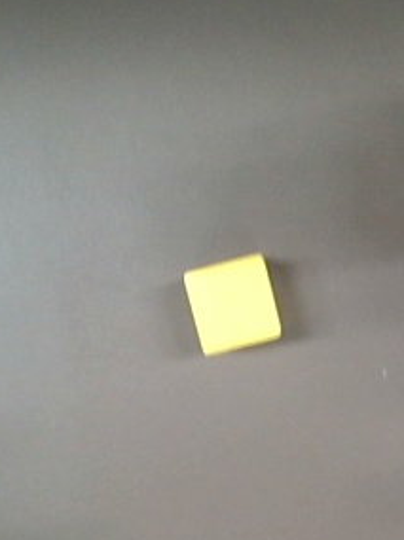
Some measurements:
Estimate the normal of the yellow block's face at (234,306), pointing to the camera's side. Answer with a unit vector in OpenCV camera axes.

x=-0.10, y=-0.01, z=-1.00

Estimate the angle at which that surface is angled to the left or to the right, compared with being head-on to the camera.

3 deg left

